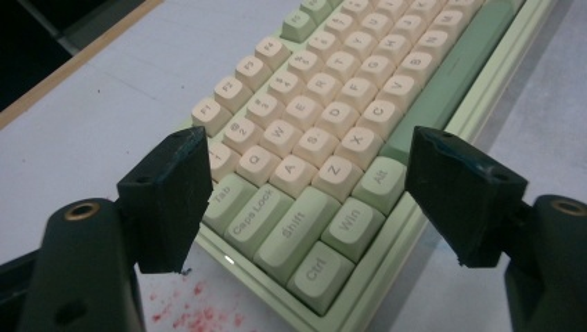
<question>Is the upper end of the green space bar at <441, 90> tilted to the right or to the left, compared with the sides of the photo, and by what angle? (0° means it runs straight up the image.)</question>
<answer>Right by 38 degrees</answer>
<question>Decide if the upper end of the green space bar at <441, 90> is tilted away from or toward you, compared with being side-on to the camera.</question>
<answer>Away</answer>
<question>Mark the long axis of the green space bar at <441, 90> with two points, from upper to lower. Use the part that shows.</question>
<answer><510, 1> and <388, 160></answer>
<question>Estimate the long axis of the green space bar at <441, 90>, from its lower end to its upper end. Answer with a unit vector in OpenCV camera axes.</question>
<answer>[0.64, -0.72, 0.27]</answer>
